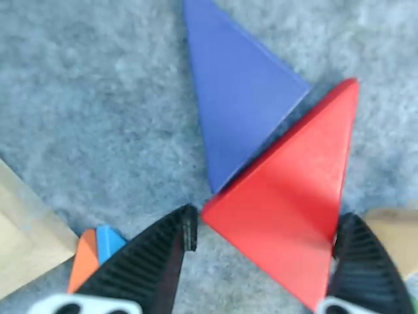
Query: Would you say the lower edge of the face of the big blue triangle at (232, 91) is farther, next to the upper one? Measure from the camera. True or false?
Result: true
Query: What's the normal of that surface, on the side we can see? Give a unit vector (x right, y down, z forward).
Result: [-0.08, 0.37, -0.93]
